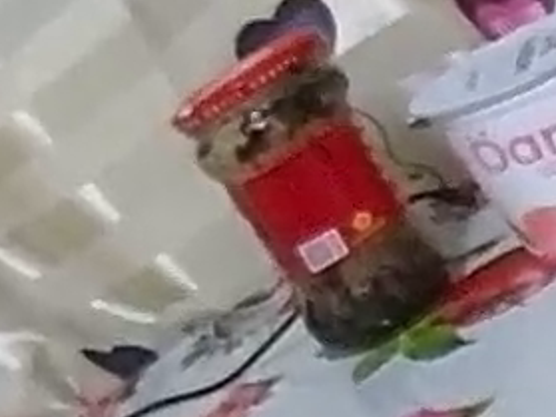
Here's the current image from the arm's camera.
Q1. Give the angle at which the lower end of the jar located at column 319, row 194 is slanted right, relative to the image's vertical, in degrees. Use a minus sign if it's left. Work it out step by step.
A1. Ends: lower column 395, row 334; upper column 246, row 56
Result: 28

